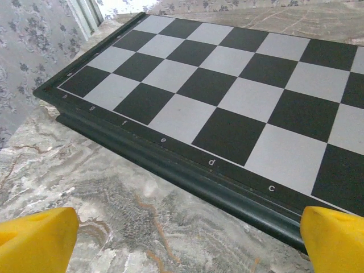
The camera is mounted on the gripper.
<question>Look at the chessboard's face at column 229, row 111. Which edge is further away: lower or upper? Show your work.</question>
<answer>Normal (right, down, forward): x=-0.16, y=-0.60, z=-0.78
Result: upper</answer>
